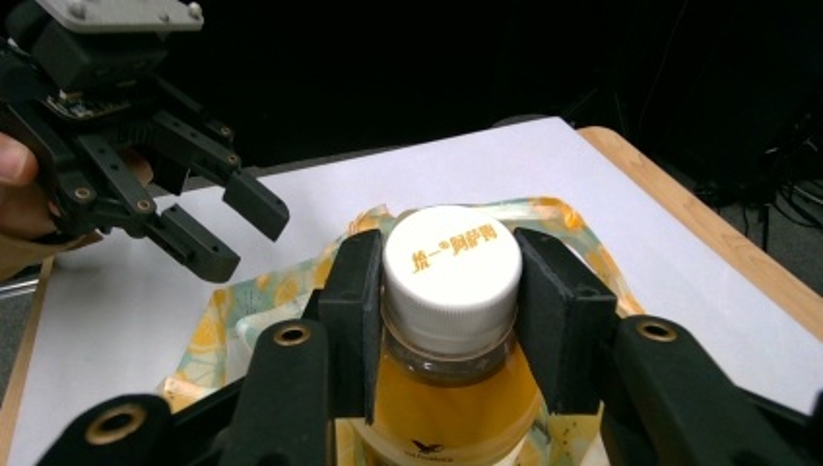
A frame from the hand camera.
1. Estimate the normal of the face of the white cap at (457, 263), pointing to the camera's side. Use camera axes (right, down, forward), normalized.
x=-0.01, y=-0.71, z=-0.70
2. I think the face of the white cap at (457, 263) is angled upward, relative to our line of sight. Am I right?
Yes
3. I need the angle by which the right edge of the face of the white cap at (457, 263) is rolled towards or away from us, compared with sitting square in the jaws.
Towards us by 1 degree
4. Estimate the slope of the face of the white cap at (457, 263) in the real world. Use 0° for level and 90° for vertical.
4 degrees
